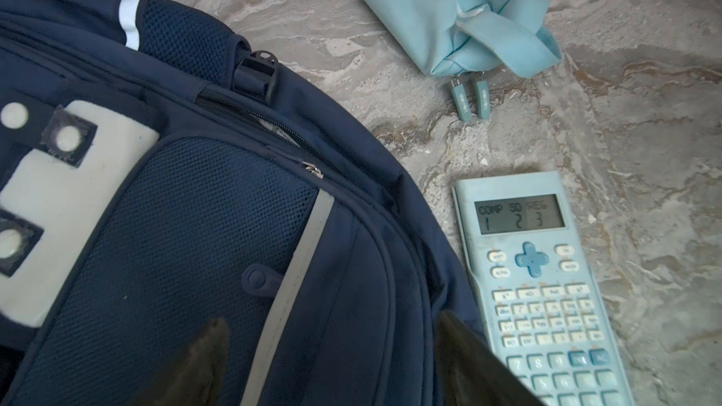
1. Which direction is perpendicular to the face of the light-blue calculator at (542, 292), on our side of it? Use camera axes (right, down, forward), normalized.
[0.05, -0.20, -0.98]
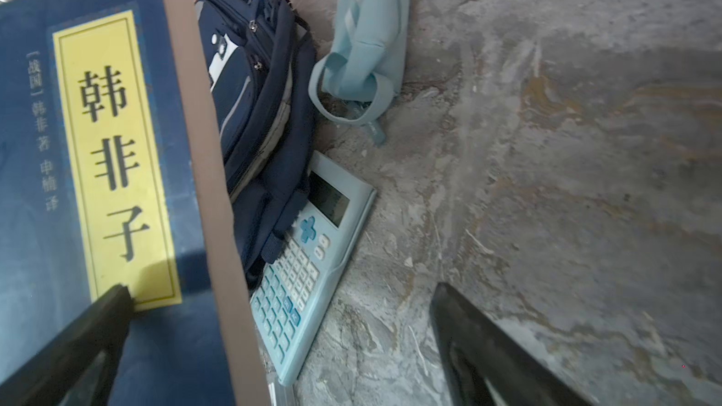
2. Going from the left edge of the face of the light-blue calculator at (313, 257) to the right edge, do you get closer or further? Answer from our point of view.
closer
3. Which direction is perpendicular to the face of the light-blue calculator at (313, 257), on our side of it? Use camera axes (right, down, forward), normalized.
[-0.67, -0.19, -0.72]
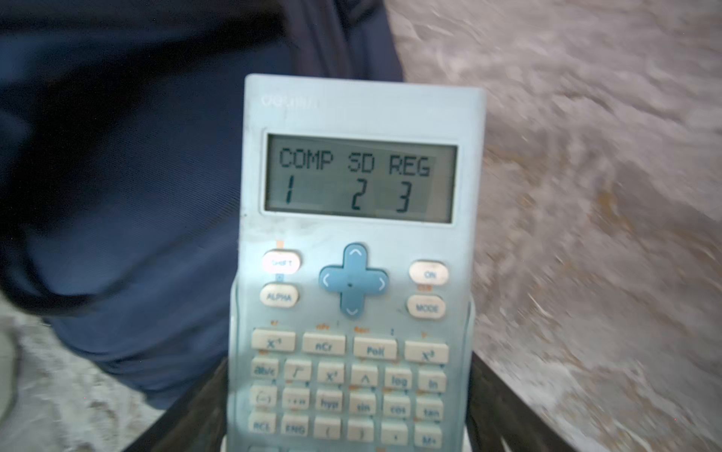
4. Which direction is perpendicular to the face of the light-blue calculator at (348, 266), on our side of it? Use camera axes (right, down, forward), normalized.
[0.05, 0.04, -1.00]
